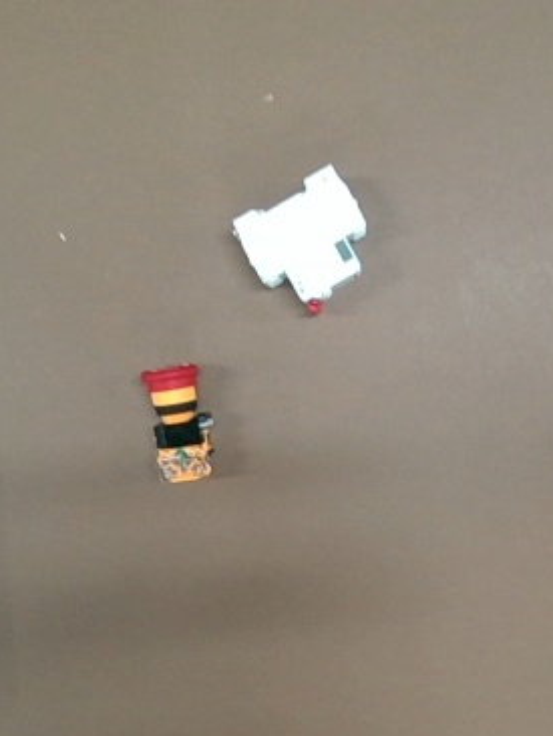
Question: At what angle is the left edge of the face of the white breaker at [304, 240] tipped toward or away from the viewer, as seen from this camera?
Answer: Away by 3 degrees.

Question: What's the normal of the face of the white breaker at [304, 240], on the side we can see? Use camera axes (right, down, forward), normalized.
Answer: (-0.09, 0.02, -1.00)

